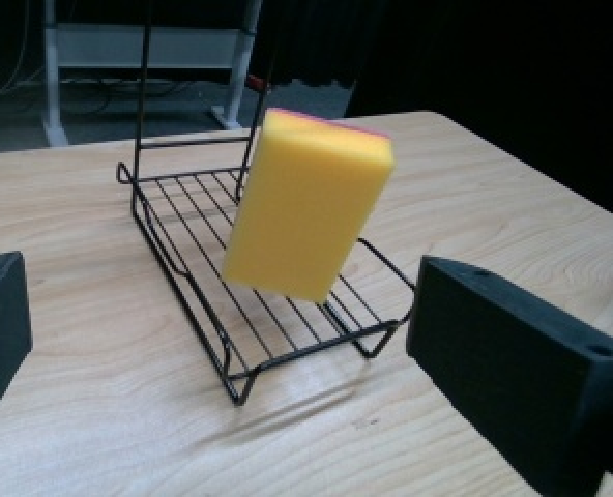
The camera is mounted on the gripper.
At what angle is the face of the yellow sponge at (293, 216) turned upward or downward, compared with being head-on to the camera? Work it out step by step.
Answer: Normal (right, down, forward): [0.04, 0.63, -0.78]
Result: 35° downward.
